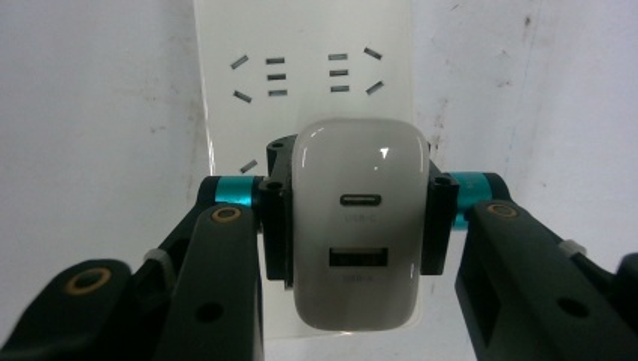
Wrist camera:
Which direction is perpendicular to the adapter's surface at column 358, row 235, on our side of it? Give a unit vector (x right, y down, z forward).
[-0.01, 0.17, -0.99]

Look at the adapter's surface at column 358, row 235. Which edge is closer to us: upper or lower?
upper

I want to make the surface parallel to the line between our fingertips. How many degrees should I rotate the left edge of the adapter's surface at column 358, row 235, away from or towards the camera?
turn it towards the camera by 1°

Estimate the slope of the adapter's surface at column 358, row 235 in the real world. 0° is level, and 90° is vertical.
5°

